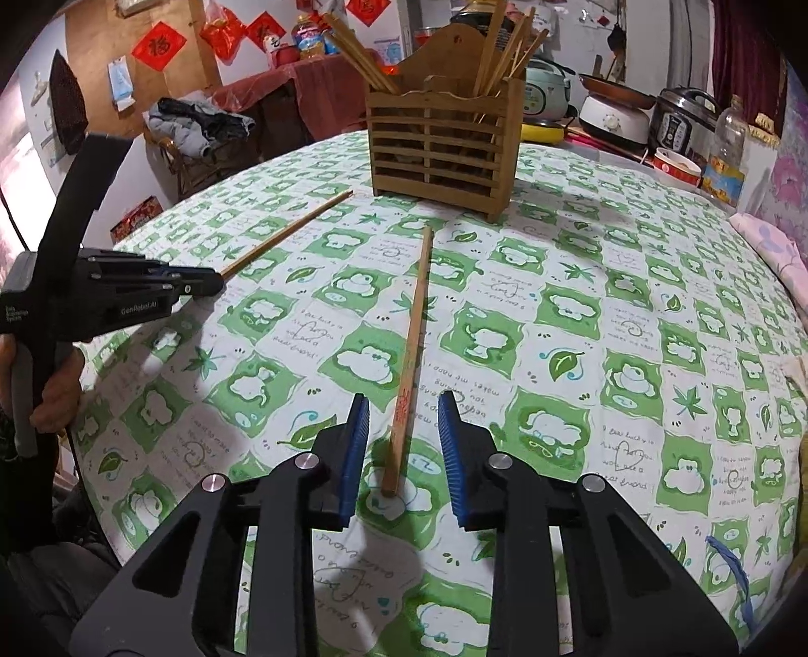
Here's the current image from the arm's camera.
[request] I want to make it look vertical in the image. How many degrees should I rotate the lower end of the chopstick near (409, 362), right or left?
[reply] Turn it right by 9°.
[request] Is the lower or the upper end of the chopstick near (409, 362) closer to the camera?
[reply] Lower.
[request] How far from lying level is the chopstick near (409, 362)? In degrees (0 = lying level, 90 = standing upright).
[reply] 0°.
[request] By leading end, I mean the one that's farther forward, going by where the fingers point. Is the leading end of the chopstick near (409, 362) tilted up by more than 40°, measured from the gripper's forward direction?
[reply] No.
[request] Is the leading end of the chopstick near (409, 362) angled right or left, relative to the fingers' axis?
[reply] Right.
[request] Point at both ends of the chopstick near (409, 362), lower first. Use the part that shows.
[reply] (388, 496) and (429, 226)
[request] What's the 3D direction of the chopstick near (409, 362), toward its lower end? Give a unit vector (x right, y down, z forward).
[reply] [-0.13, 0.72, -0.68]
